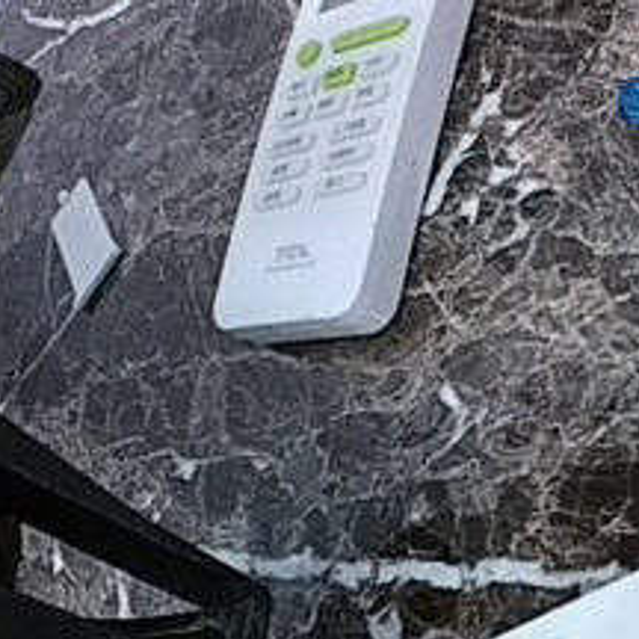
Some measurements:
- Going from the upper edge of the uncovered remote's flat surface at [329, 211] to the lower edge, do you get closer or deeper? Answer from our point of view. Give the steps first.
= Normal (right, down, forward): x=-0.68, y=-0.33, z=-0.65
Result: Closer
